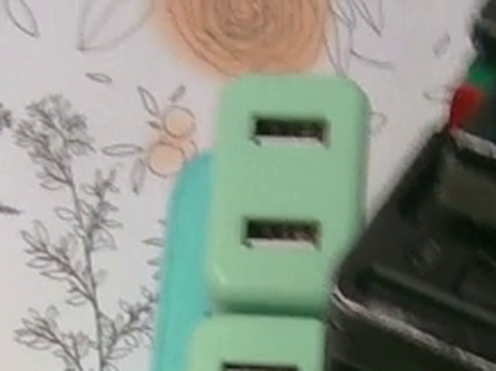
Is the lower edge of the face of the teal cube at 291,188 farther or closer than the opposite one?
Closer

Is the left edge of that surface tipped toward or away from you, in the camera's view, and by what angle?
2° away from me

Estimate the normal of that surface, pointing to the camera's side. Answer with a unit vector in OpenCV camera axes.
x=-0.07, y=-0.52, z=-0.85

